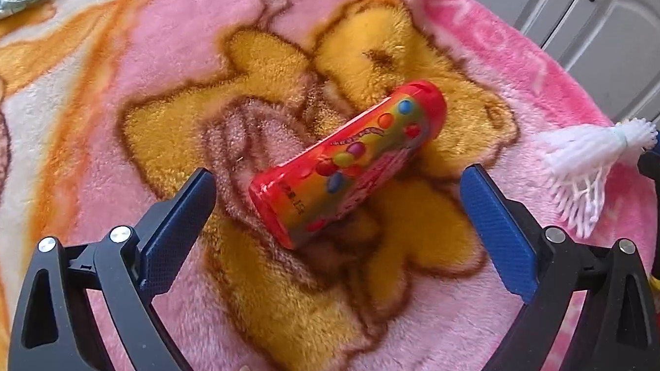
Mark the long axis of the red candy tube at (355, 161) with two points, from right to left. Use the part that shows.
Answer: (441, 90) and (265, 226)
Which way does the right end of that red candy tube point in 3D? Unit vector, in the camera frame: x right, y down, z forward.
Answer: [0.75, -0.58, 0.33]
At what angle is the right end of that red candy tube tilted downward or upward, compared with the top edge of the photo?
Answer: upward by 38 deg
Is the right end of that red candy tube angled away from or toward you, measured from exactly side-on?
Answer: away from me
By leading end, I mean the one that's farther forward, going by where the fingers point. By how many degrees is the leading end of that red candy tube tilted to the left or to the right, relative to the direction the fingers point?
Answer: to the right by 51 deg
